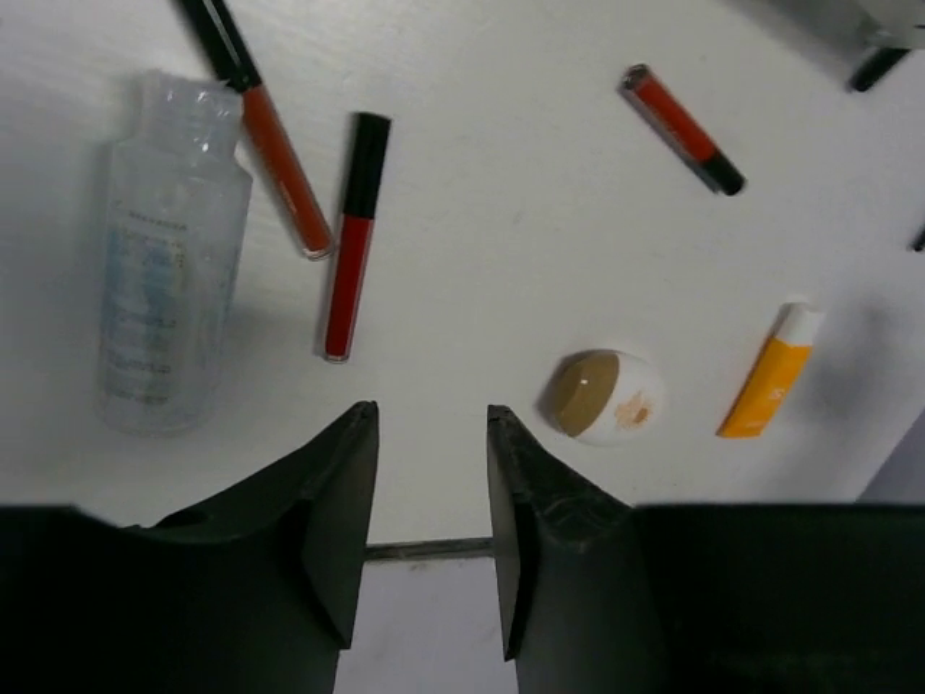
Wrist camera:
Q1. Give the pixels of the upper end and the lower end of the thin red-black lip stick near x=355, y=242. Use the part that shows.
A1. x=375, y=114 and x=336, y=362

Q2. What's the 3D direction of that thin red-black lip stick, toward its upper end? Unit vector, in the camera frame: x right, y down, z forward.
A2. (0.23, -0.89, -0.40)

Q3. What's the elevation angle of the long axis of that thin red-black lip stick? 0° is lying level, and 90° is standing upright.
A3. 0 degrees.

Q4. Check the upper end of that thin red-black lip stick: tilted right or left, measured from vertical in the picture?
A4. Right.

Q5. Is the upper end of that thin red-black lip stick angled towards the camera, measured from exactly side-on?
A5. Yes.

